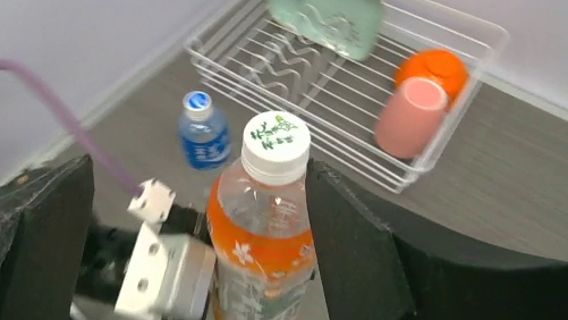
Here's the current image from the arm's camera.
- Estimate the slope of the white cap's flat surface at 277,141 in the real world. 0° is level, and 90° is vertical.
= 8°
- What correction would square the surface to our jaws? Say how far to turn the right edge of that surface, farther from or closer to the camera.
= turn it farther from the camera by 8°
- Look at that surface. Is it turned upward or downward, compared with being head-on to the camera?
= up
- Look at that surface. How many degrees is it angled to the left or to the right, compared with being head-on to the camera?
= left by 1°
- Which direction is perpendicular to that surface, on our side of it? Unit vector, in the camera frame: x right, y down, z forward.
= [0.01, -0.59, -0.81]
